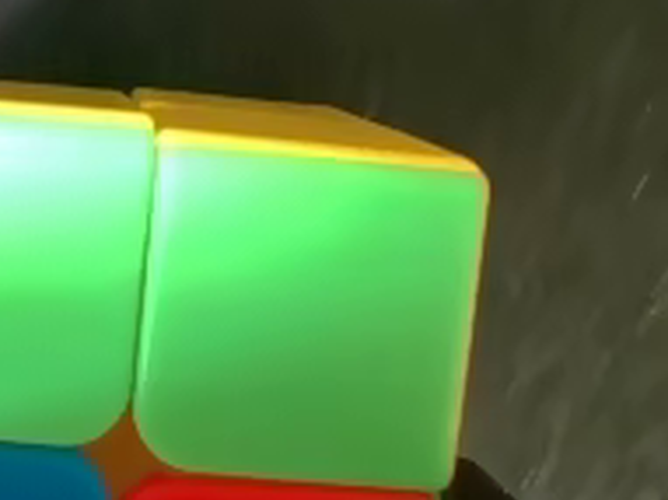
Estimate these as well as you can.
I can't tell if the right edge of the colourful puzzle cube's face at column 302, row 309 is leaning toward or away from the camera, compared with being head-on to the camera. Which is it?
away from the camera
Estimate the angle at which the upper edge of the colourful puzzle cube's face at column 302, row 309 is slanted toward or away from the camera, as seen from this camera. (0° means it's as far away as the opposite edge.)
toward the camera by 8°
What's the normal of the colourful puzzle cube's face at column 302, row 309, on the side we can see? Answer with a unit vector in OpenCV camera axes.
(0.27, 0.09, -0.96)
